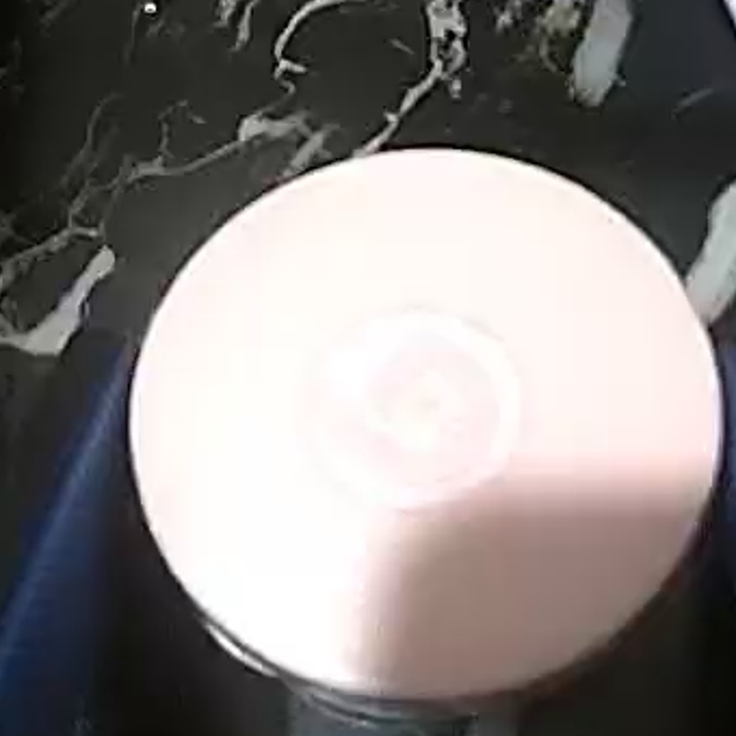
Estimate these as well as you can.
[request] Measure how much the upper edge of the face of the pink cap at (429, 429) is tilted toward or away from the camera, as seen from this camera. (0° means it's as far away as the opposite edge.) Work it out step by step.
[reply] Normal (right, down, forward): (-0.07, -0.36, -0.93)
Result: 18 degrees away
